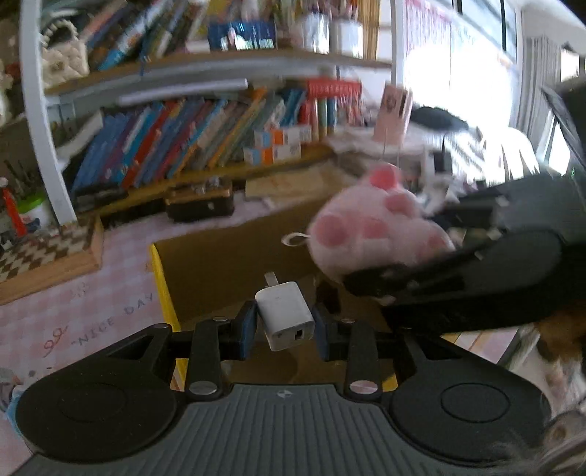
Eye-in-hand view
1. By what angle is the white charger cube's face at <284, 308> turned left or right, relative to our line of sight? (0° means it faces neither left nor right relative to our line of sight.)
6 degrees left
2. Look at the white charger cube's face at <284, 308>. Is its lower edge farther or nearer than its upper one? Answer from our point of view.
Nearer
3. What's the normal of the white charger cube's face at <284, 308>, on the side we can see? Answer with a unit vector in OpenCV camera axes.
(-0.07, -0.69, -0.72)
